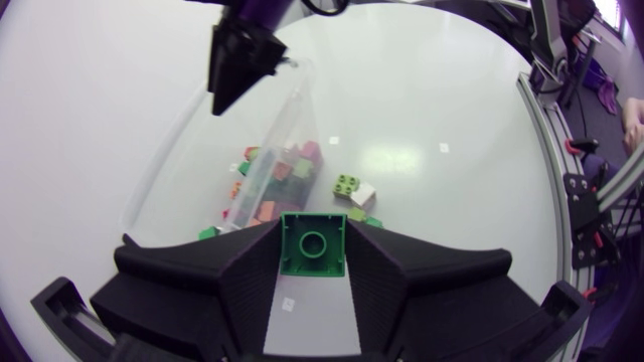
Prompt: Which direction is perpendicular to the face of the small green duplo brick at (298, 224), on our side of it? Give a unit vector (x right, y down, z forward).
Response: [0.02, -0.03, -1.00]

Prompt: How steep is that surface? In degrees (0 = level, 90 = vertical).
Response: 31°

